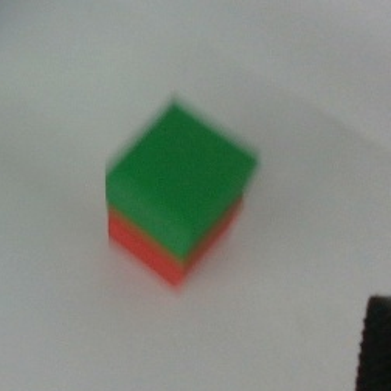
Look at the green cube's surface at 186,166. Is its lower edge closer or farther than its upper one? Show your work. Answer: Normal (right, down, forward): x=0.08, y=-0.26, z=-0.96
Result: closer
